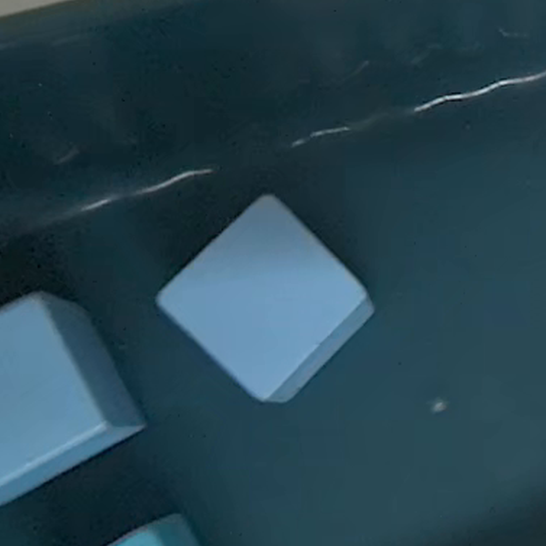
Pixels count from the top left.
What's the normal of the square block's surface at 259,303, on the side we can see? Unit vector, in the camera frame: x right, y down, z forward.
(-0.13, -0.12, -0.98)
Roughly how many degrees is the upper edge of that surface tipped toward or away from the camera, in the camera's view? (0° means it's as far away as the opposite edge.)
6 degrees away from the camera
